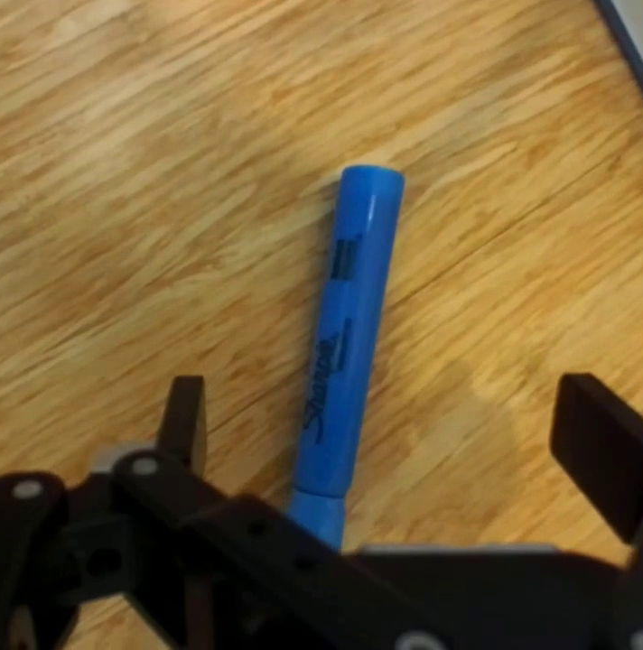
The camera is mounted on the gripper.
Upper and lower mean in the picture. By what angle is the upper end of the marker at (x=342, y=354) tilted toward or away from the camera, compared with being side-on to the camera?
Away from the camera by 2°.
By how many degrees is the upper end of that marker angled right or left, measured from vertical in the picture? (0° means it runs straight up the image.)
Right by 9°.
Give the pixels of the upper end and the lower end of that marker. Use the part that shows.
(x=373, y=165) and (x=311, y=543)
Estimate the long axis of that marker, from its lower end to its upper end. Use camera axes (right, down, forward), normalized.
(0.16, -0.98, 0.07)
